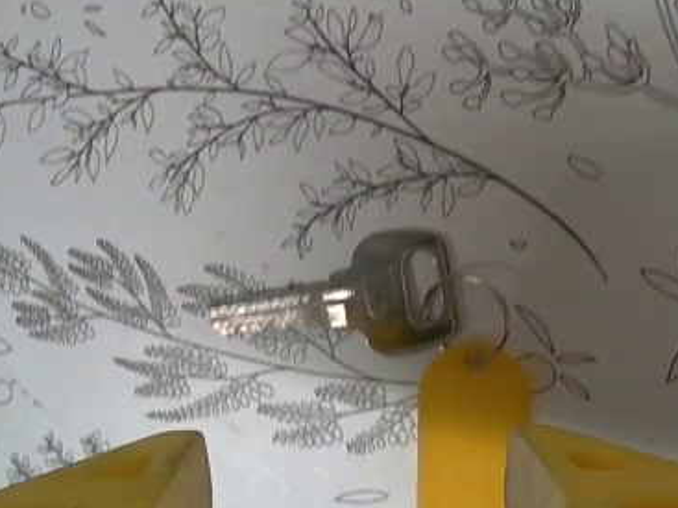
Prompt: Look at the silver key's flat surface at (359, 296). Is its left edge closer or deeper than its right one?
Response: deeper

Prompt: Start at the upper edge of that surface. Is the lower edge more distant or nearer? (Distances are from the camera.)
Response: more distant

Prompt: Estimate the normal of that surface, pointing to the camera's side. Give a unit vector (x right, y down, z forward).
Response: x=-0.20, y=0.08, z=-0.98

